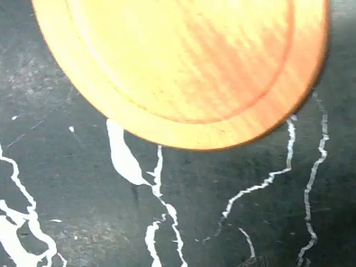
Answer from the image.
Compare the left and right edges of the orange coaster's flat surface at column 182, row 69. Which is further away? The left edge
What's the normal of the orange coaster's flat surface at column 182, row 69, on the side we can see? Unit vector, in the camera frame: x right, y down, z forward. x=-0.36, y=0.15, z=-0.92
